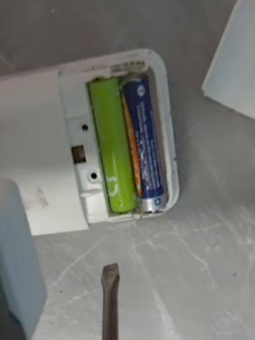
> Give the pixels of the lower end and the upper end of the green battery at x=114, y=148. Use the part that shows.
x=126, y=213 and x=102, y=78
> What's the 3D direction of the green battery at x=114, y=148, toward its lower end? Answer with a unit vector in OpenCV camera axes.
x=0.19, y=0.97, z=0.16
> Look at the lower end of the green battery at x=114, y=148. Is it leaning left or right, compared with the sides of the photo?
right
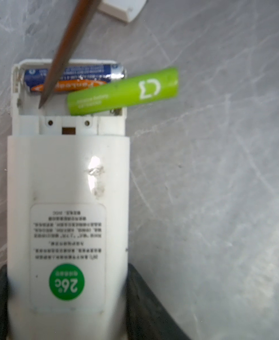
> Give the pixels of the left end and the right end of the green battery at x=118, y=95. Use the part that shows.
x=67, y=104 and x=178, y=85
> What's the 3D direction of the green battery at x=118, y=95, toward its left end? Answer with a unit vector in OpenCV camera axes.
x=-0.98, y=0.10, z=-0.15
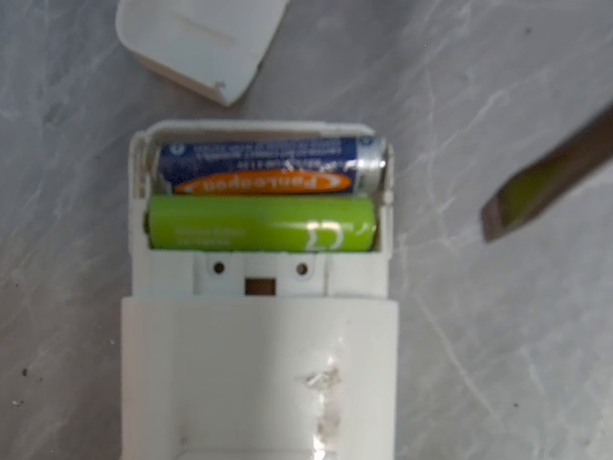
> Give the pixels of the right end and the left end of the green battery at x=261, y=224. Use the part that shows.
x=376, y=226 and x=147, y=222
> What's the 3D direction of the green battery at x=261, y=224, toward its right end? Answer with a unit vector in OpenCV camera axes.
x=1.00, y=0.03, z=0.05
